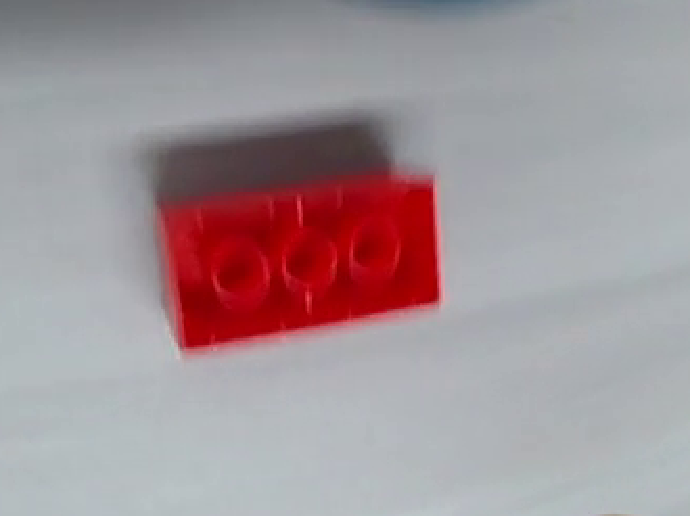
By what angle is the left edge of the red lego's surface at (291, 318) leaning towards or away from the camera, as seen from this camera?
17 degrees towards the camera

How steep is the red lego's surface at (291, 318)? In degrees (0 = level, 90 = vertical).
0 degrees

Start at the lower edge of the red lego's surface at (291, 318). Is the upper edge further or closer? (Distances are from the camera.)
closer

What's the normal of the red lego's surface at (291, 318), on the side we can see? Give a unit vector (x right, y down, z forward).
[0.35, 0.17, -0.92]

